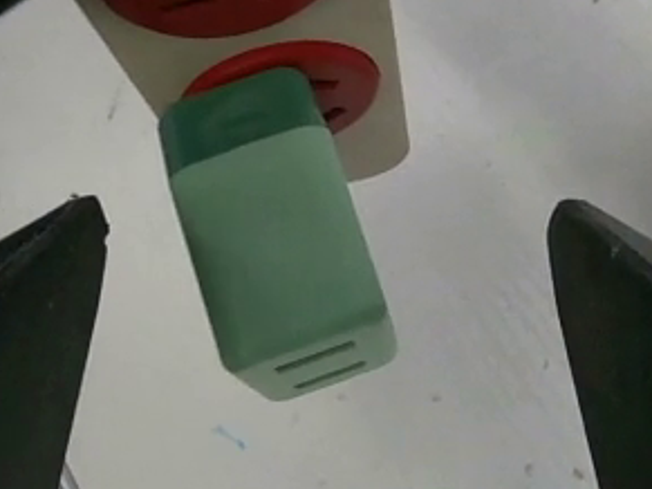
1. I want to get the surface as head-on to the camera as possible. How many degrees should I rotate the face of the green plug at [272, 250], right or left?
Turn it right by 10°.
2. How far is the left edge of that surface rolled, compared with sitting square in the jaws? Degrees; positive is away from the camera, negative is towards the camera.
6
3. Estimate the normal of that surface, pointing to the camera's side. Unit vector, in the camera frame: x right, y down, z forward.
[-0.12, -0.13, -0.98]
